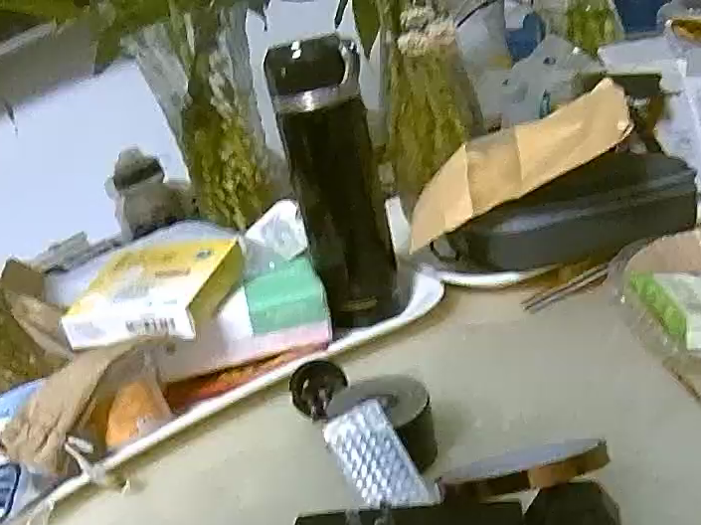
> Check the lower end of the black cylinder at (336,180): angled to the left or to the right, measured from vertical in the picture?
Right
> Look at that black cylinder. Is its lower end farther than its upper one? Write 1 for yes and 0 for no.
1
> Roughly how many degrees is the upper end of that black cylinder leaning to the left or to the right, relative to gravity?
1° right
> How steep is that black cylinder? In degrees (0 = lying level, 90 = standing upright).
89°
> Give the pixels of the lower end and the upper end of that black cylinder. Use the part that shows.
(369,325) and (302,39)
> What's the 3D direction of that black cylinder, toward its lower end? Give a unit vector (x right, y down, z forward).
(0.21, 0.92, 0.34)
